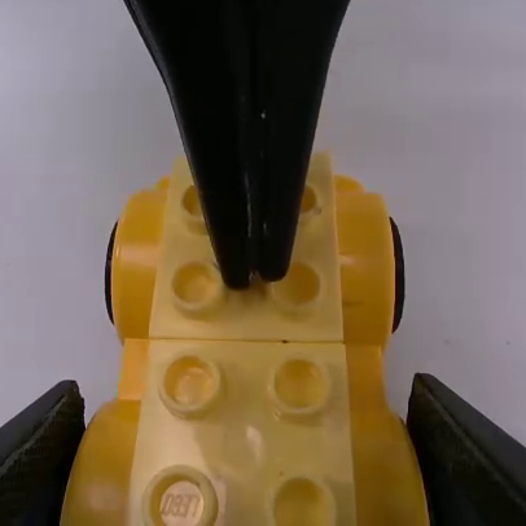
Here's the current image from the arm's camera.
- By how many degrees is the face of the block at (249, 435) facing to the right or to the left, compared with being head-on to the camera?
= to the left by 3°
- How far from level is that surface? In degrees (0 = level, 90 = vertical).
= 1°
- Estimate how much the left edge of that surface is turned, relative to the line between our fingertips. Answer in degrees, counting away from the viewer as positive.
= 3
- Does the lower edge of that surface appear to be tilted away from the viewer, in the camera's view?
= no
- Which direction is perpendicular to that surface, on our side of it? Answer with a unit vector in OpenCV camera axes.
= [-0.03, -0.46, -0.89]
